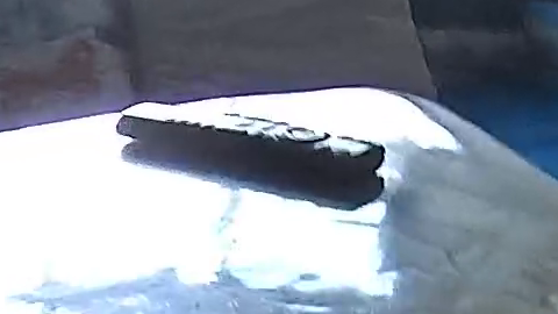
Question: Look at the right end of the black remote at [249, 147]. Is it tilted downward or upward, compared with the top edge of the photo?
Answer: Down.

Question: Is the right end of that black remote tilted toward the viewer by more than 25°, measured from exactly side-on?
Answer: Yes.

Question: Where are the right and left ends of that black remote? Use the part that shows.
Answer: [381, 174] and [117, 126]

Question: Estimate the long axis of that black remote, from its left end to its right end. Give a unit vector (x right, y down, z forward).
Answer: [0.84, 0.16, -0.51]

